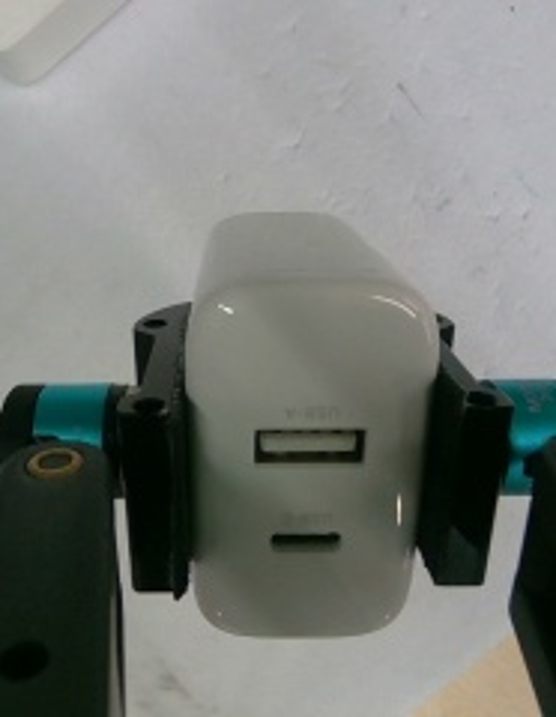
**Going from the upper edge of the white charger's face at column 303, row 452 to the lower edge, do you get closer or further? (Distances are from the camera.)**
Further.

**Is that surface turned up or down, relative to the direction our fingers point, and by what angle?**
Up by 1 degree.

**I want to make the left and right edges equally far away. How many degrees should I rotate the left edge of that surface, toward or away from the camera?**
Turn it away from the camera by 7 degrees.

